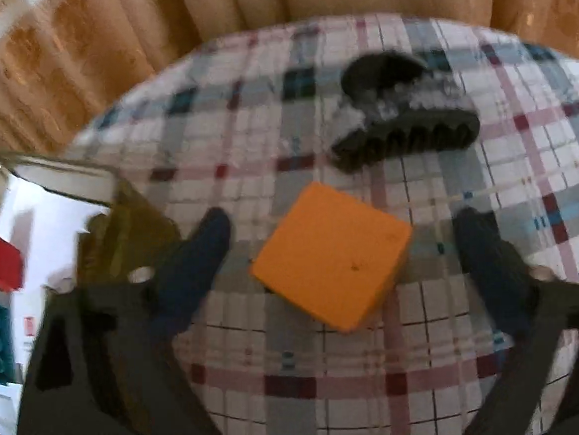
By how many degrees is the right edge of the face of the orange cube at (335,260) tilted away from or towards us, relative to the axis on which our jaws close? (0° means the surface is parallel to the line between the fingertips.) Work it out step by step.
Normal (right, down, forward): (-0.25, -0.37, -0.90)
Line between the fingertips: (0.99, 0.03, -0.15)
Result: 7° towards
